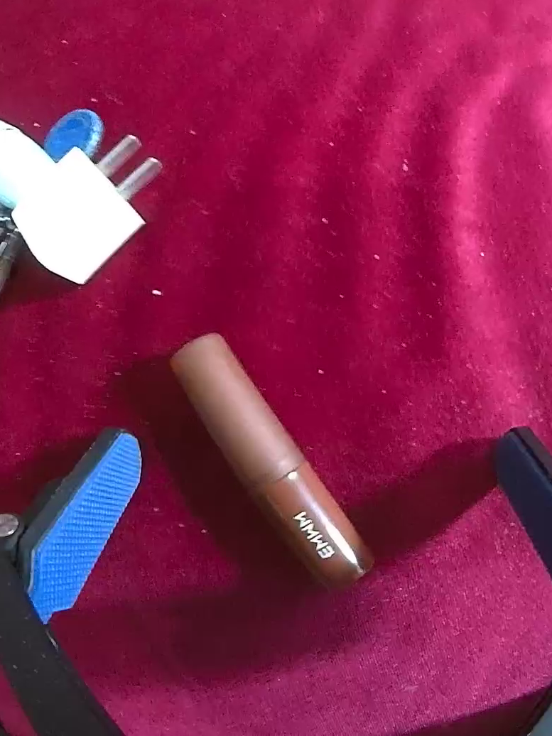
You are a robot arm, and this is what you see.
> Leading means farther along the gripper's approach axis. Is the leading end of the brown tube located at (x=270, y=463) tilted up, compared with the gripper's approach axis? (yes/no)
yes
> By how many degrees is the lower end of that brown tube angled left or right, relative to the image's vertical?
33° right
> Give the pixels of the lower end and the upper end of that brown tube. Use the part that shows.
(x=354, y=582) and (x=195, y=338)
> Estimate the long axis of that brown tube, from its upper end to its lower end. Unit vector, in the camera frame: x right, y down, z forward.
(0.53, 0.83, -0.17)
